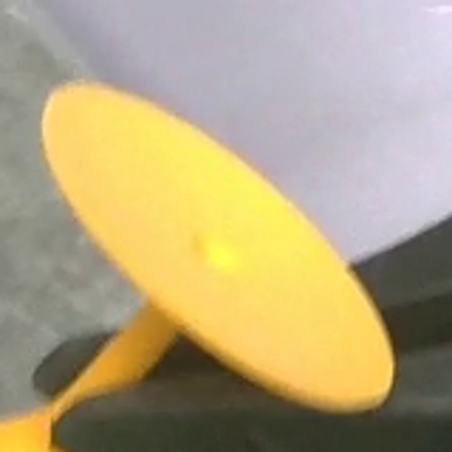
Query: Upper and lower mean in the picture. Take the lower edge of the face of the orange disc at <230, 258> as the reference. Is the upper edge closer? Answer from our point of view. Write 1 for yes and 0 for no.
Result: 0
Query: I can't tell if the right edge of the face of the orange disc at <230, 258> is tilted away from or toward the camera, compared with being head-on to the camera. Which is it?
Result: away
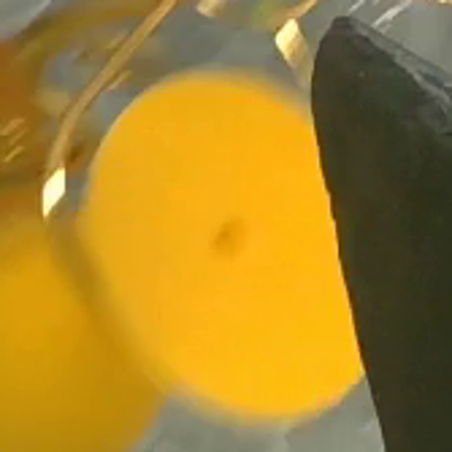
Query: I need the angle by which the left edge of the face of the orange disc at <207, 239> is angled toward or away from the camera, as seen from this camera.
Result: toward by 28 degrees
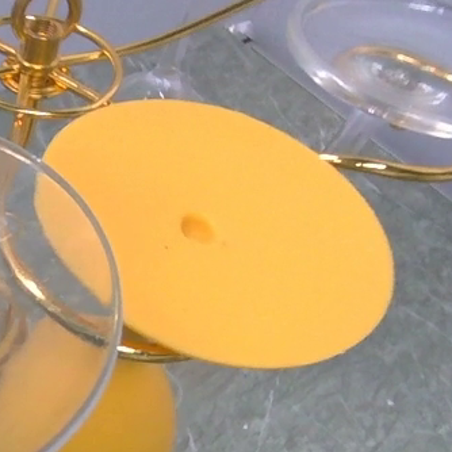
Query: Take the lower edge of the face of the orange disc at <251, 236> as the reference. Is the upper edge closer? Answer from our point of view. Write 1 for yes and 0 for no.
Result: 0
